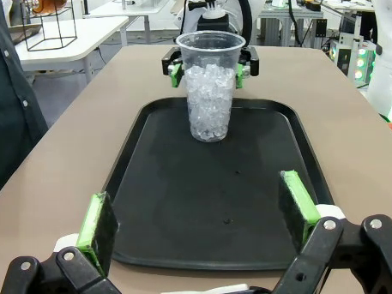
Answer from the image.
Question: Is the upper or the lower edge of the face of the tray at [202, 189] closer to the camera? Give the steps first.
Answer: Normal (right, down, forward): x=-0.02, y=-0.81, z=-0.59
Result: The lower edge.

